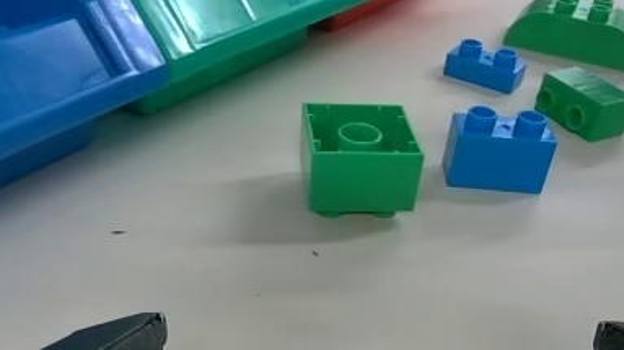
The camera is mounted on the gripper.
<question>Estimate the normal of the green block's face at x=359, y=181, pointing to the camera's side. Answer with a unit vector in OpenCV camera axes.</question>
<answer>[0.05, 0.55, -0.83]</answer>
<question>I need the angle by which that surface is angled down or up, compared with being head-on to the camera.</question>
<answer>34 degrees down</answer>
